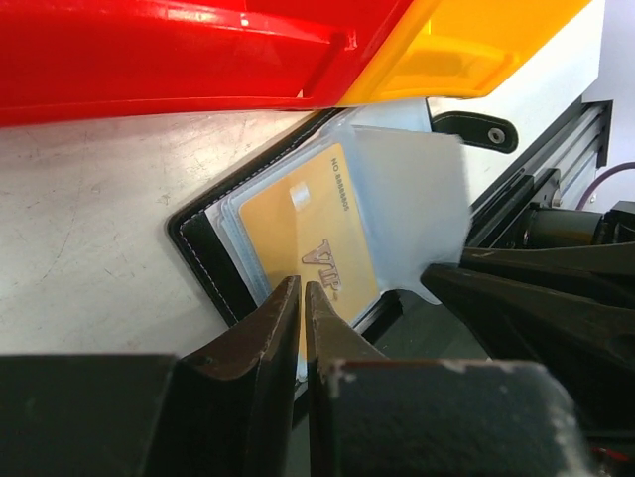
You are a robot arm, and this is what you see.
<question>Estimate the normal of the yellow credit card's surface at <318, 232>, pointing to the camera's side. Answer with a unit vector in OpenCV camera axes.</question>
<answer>(0.69, 0.17, -0.70)</answer>
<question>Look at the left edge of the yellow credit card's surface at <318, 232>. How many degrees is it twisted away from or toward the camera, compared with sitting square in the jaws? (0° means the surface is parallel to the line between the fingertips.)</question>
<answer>44° toward</answer>
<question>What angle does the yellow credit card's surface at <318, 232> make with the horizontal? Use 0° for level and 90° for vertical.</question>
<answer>1°</answer>
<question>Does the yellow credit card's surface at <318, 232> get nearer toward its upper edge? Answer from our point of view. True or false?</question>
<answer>true</answer>
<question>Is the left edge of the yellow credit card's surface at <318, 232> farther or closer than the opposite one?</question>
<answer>closer</answer>
